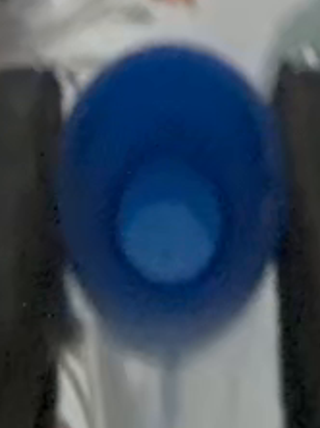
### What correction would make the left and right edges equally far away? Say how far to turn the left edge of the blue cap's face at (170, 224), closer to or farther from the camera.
Turn it closer to the camera by 7 degrees

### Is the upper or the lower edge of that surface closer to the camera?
The upper edge

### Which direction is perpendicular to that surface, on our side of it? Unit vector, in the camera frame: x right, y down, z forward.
[-0.13, 0.23, -0.96]

